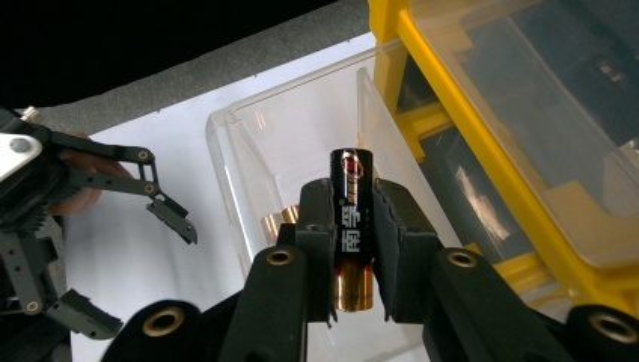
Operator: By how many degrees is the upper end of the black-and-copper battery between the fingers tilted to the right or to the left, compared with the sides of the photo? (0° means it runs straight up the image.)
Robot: 0 degrees
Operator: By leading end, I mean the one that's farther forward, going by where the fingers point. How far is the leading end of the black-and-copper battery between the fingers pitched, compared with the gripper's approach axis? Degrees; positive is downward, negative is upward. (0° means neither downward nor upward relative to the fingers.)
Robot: -60
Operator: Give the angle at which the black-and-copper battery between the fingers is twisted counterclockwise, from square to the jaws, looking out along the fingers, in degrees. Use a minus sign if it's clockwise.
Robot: -1
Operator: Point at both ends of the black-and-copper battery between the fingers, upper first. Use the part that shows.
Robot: x=352, y=148 and x=353, y=311
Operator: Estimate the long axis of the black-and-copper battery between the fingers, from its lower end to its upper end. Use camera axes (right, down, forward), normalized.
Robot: [0.01, -0.98, 0.22]
